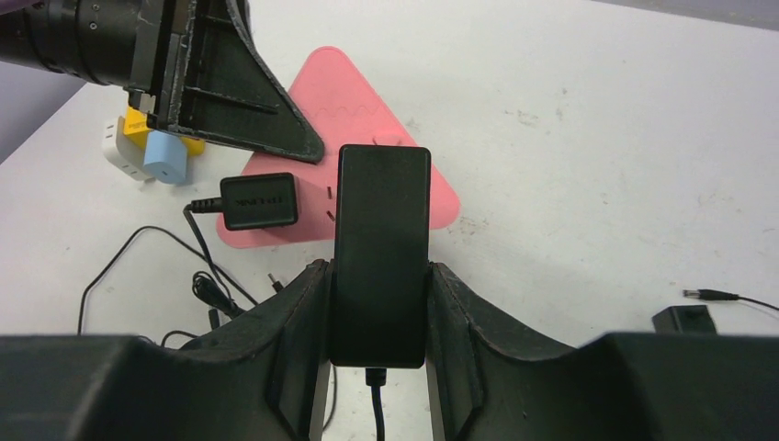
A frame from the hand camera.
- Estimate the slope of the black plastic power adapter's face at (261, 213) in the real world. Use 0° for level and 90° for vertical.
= 35°
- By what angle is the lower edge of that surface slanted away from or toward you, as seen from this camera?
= 0°
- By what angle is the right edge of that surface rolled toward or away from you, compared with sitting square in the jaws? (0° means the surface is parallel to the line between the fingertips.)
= Away by 10°
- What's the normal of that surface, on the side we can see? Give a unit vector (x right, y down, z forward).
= x=0.19, y=0.02, z=-0.98
